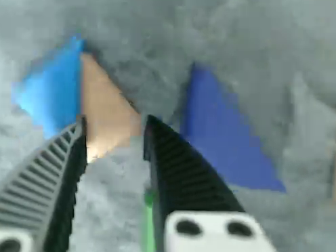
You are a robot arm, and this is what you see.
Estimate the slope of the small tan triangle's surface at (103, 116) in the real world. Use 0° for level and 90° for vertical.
5°
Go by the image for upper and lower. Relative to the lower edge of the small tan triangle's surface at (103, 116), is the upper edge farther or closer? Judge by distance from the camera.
closer
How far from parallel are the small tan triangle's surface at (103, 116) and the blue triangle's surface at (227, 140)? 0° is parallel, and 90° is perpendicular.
6°
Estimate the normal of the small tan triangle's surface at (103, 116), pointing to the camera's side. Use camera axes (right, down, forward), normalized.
[0.17, 0.36, -0.92]
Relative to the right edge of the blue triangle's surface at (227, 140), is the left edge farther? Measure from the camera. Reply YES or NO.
NO
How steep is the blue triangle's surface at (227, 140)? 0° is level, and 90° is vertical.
7°
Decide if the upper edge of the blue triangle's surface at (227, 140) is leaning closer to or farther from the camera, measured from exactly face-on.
closer to the camera
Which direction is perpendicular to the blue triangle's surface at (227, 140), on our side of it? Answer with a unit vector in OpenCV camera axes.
[0.26, 0.38, -0.89]
